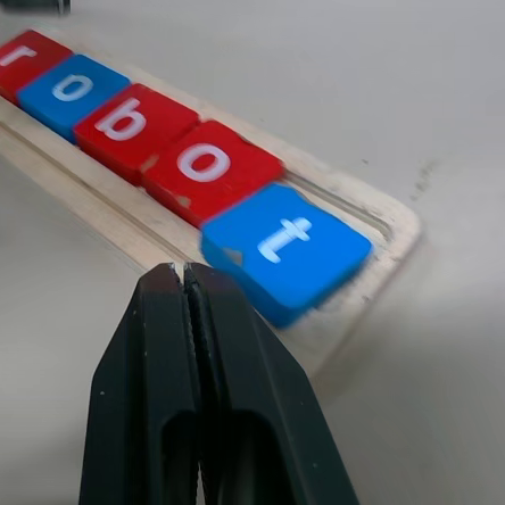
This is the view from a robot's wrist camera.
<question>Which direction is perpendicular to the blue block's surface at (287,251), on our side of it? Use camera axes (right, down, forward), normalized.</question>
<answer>[0.10, -0.52, -0.85]</answer>
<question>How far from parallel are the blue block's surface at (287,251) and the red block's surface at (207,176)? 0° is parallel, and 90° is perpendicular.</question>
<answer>1°.</answer>
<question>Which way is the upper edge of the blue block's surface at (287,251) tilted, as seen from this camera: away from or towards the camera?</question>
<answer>Away.</answer>
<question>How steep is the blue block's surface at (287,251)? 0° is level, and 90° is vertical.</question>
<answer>1°.</answer>
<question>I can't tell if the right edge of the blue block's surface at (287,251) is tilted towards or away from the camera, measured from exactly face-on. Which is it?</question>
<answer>Away.</answer>
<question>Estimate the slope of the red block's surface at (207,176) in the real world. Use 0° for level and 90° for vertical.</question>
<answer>1°.</answer>
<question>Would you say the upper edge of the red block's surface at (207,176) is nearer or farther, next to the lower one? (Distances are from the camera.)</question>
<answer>Farther.</answer>
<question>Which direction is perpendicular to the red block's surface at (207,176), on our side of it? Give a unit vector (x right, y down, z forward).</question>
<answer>[0.09, -0.51, -0.85]</answer>
